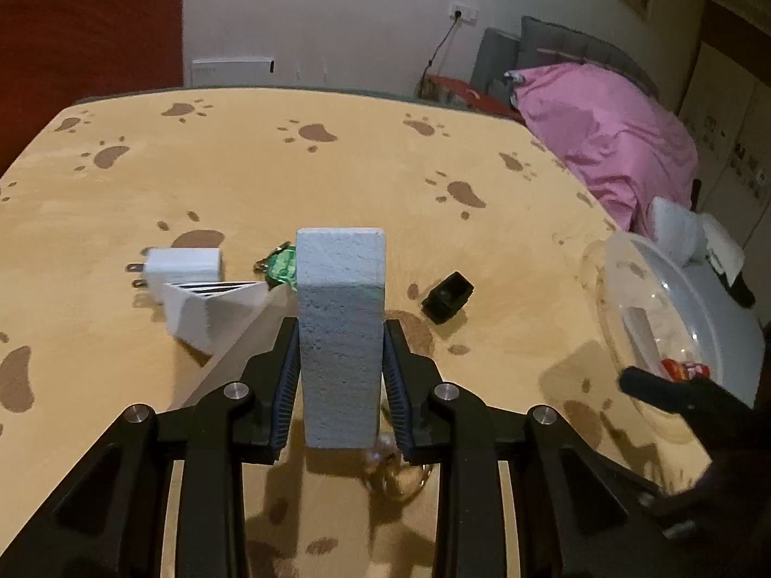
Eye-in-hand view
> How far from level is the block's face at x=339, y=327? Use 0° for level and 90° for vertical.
42°.
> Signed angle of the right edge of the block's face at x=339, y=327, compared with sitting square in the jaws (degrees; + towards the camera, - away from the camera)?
4
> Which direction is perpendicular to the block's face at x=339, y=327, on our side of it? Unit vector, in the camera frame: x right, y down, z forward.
[0.09, 0.06, -0.99]
